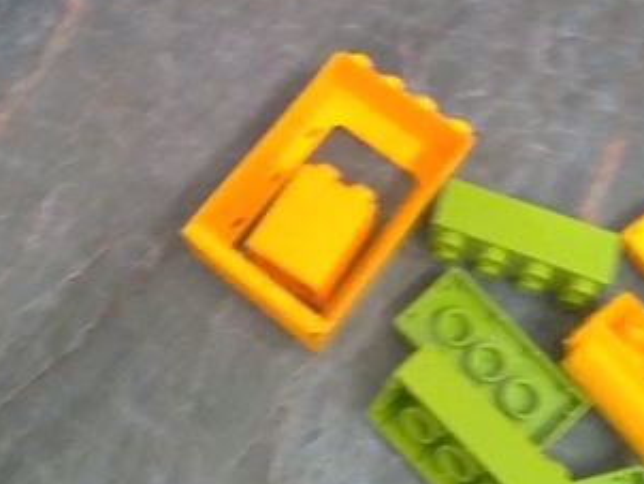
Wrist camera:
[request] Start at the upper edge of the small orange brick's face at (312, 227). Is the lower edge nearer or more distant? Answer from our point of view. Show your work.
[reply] Normal (right, down, forward): x=-0.06, y=-0.29, z=-0.96
Result: Nearer.
